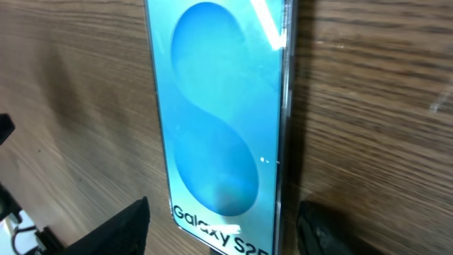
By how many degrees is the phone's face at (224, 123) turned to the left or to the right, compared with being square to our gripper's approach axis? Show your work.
Normal (right, down, forward): x=-0.59, y=0.28, z=-0.76
Fingers: x=0.00, y=-0.42, z=0.91
Result: 36 deg left.
